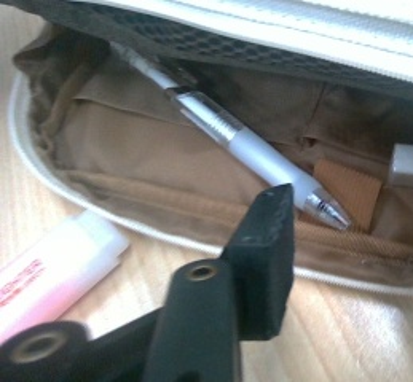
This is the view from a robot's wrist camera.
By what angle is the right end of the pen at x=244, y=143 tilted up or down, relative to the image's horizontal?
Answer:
39° down
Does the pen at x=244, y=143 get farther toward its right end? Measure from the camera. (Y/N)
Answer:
N
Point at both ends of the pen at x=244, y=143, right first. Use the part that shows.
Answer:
x=348, y=226 and x=115, y=40
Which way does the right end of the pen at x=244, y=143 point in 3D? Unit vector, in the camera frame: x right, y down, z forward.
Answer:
(0.58, 0.57, -0.59)
